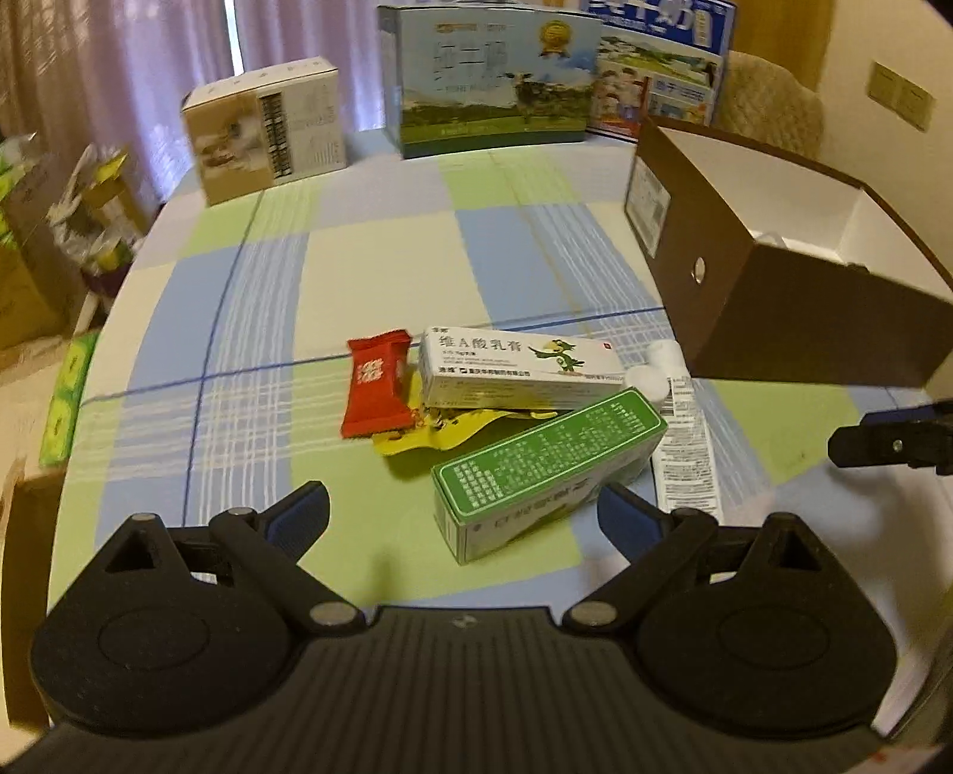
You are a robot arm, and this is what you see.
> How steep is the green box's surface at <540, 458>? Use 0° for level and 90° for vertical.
1 degree.
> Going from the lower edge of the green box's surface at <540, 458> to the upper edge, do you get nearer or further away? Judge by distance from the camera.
Further away.
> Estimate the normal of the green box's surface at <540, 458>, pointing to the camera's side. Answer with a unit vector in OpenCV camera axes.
(0.07, -0.60, -0.80)
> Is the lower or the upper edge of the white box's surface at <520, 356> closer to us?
Lower.
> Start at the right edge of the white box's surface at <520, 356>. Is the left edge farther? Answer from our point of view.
No.
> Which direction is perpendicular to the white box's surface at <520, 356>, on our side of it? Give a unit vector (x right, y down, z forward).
(0.26, -0.62, -0.74)
